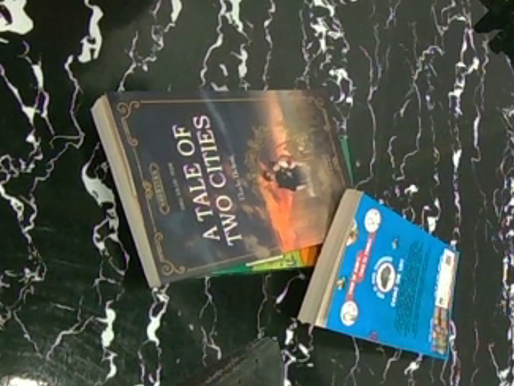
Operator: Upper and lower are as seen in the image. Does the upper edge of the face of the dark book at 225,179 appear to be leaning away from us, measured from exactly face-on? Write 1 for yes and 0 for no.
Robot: 1
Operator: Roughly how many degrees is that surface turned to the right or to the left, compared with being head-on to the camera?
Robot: right by 29 degrees
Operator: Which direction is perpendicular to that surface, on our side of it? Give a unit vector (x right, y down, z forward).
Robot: [0.51, -0.21, -0.83]
